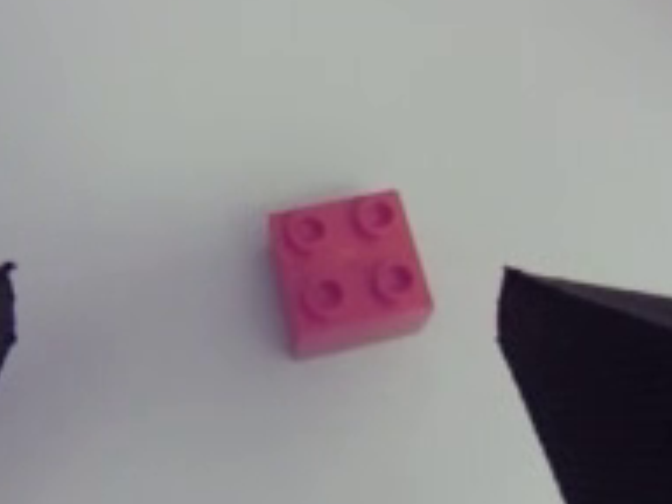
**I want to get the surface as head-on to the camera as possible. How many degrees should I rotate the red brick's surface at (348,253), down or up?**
turn it 19 degrees down

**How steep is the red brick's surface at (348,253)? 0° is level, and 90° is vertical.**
4 degrees

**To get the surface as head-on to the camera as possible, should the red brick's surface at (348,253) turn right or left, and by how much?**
turn it 3 degrees left

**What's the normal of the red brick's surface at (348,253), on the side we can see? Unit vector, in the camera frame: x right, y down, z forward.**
[0.04, -0.33, -0.94]

